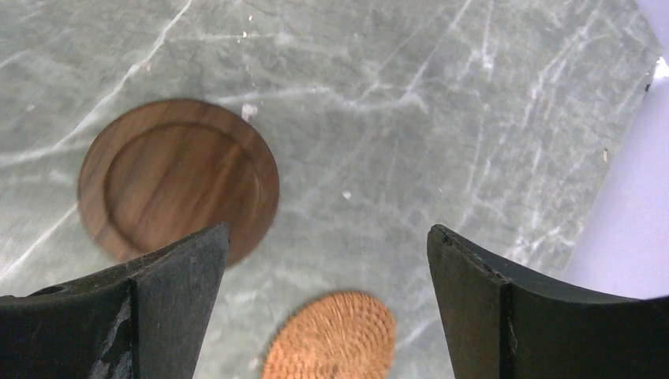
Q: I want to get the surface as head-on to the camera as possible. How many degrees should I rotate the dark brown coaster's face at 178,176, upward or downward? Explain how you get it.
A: Normal (right, down, forward): x=0.40, y=0.21, z=-0.89
Result: turn it up by 10°
